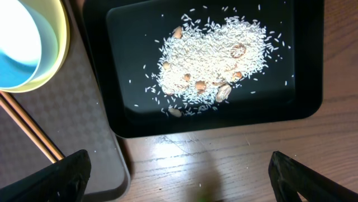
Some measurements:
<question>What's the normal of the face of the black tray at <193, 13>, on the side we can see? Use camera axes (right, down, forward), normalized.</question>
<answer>x=-0.08, y=0.23, z=-0.97</answer>
